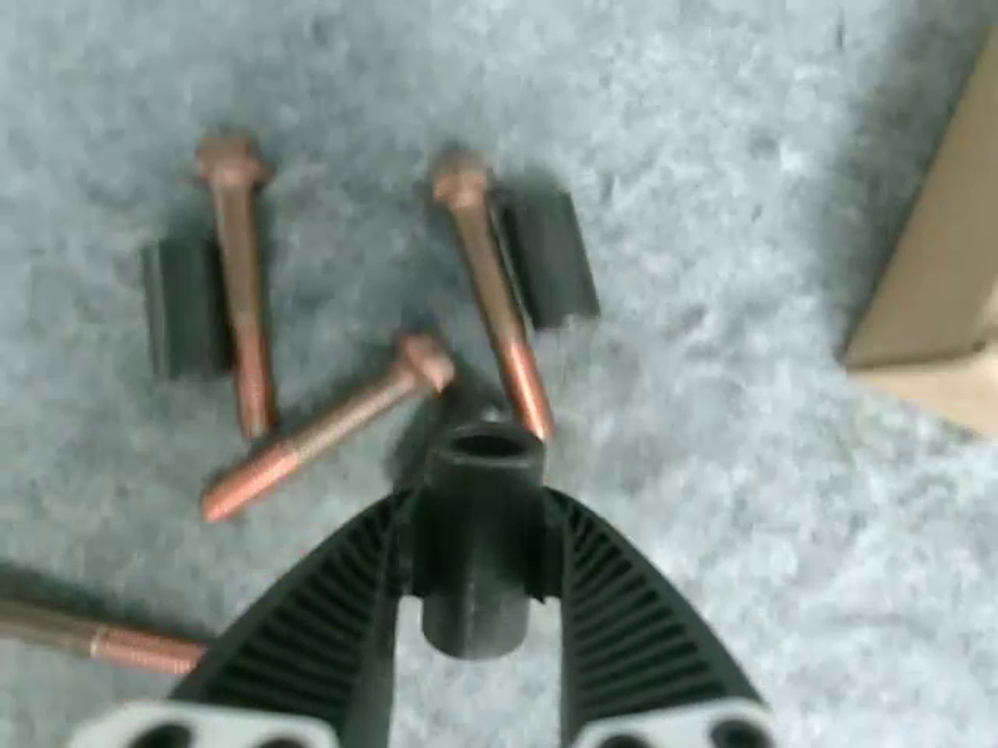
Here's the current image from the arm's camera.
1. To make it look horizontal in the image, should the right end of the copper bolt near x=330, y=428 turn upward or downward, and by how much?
turn it down by 33 degrees
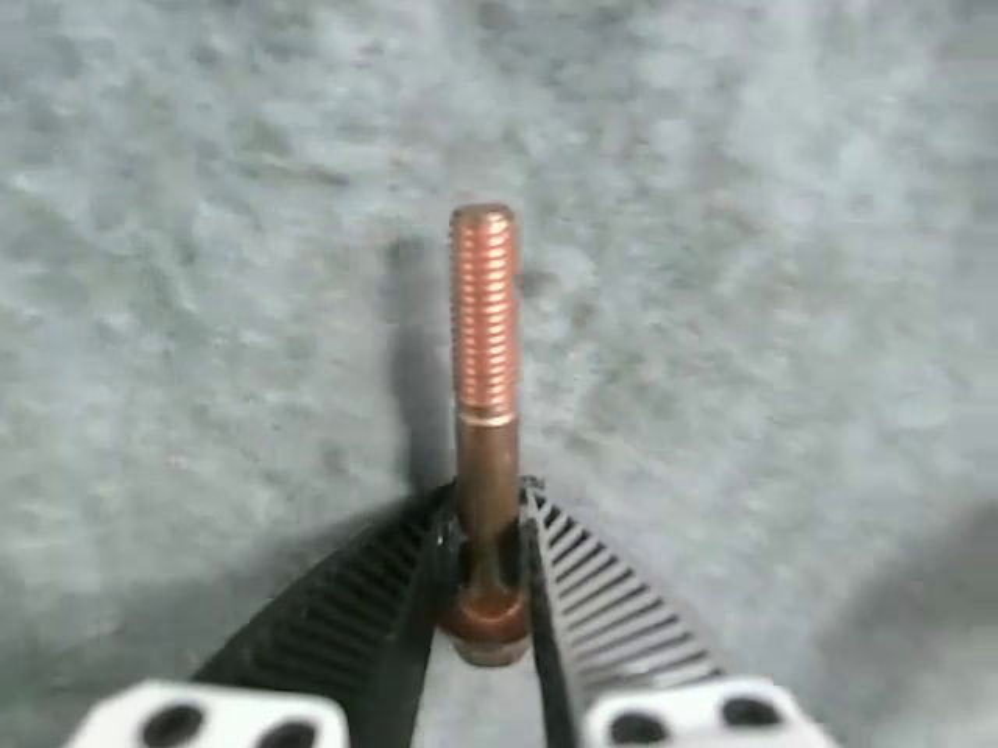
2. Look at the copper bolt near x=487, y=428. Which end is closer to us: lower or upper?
upper
